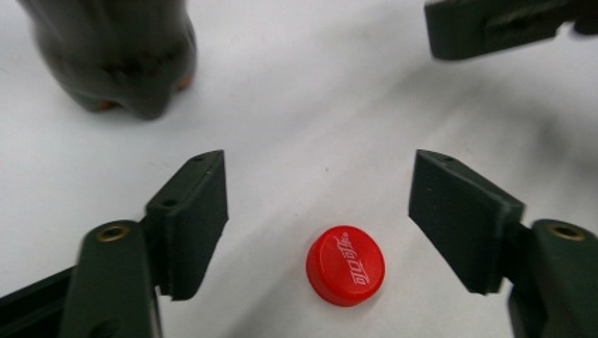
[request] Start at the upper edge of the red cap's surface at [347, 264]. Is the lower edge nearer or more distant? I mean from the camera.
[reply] nearer
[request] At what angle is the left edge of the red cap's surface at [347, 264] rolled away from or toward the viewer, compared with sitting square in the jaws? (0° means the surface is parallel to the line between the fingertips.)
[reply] 12 deg toward
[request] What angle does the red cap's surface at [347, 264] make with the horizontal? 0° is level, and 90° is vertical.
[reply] 1 deg
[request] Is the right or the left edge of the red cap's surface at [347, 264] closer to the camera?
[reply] left
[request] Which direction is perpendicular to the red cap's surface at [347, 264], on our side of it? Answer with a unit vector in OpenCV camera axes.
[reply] x=0.21, y=-0.51, z=-0.84
